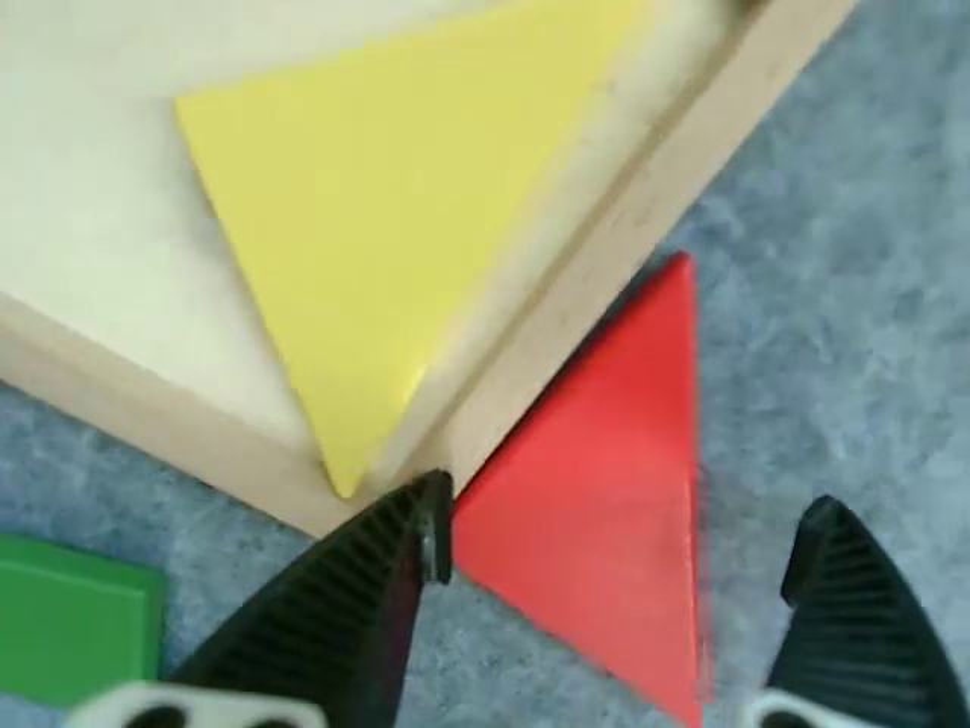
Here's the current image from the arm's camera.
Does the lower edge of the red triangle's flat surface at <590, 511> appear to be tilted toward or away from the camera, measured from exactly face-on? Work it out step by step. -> Normal (right, down, forward): x=-0.08, y=0.38, z=-0.92
Result: Away from the camera.
